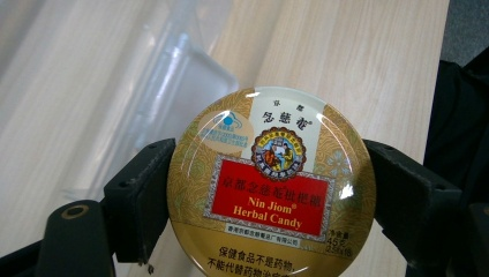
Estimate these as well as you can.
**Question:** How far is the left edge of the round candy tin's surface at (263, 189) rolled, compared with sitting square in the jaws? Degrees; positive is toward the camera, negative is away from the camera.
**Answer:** -1

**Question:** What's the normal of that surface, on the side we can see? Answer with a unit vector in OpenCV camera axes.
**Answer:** [-0.02, -0.09, -1.00]

